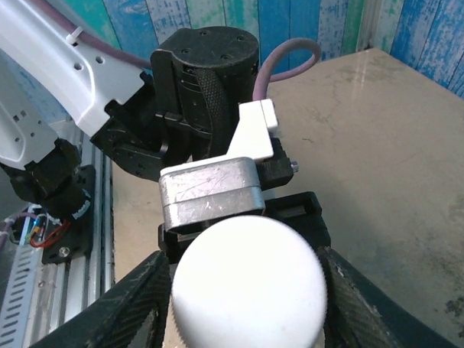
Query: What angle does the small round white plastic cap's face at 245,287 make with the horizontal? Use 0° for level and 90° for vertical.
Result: 16°.
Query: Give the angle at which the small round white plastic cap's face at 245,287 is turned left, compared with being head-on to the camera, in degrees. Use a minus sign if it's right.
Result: 1
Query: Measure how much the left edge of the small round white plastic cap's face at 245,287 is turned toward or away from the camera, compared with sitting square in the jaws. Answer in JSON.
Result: {"direction": "away", "degrees": 1}
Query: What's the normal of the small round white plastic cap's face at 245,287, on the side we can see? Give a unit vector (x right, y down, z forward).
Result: (-0.06, -0.45, -0.89)
